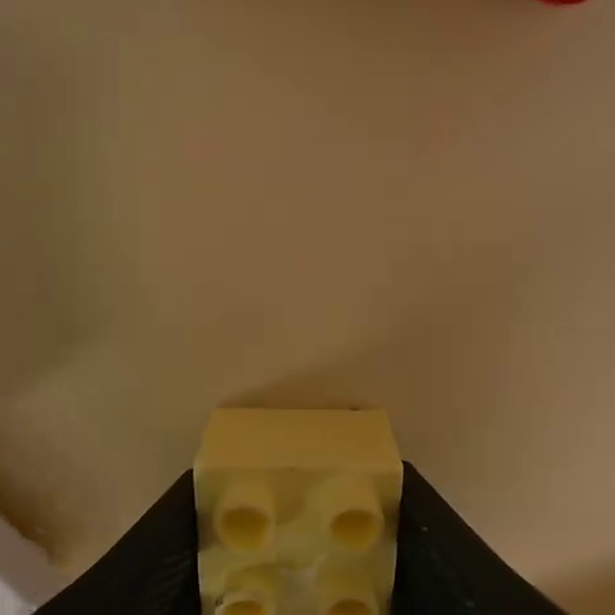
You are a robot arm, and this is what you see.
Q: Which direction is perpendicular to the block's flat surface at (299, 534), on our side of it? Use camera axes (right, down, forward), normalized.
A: [0.02, 0.16, -0.99]
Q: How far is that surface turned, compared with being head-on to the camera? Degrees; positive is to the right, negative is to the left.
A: 0
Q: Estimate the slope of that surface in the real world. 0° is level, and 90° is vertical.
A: 6 deg
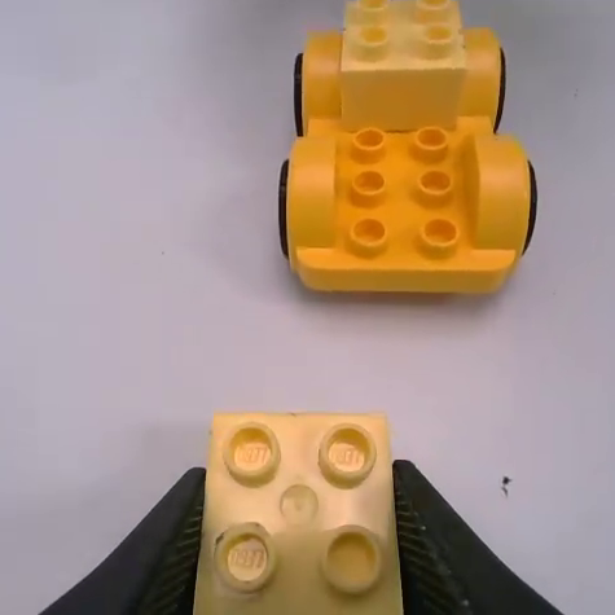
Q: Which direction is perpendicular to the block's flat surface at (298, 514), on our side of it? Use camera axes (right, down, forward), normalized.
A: [-0.03, -0.49, -0.87]
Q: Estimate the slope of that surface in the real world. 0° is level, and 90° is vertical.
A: 3 deg
